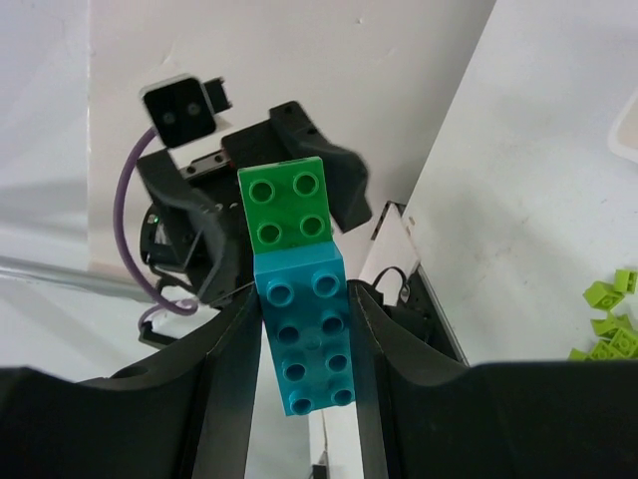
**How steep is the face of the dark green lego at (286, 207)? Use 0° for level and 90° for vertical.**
87°.

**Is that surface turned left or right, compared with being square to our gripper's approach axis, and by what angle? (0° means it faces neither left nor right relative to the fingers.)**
8° right.

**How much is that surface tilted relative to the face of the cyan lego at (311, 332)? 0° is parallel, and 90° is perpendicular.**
7°.

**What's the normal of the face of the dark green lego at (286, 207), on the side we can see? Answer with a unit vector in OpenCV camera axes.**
[0.10, 0.20, -0.98]

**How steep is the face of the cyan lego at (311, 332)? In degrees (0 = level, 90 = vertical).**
90°.

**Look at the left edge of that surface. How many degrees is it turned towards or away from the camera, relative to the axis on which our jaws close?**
7° towards.

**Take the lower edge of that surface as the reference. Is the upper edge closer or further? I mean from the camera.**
Closer.

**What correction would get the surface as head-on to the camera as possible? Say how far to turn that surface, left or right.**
Turn it 7° left.

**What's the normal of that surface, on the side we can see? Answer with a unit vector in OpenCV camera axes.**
[0.12, 0.32, -0.94]

